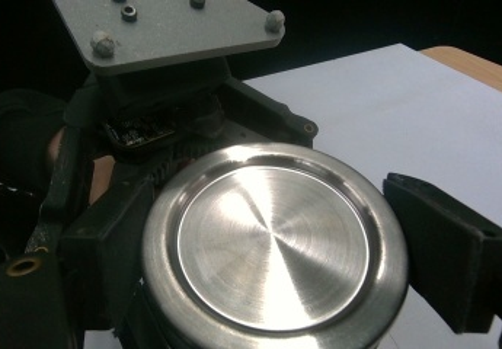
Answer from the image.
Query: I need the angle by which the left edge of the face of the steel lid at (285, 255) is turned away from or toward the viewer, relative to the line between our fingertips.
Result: 1° away
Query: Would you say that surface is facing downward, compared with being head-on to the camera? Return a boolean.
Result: False
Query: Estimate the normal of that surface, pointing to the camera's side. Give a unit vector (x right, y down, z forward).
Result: [0.02, -0.57, -0.82]
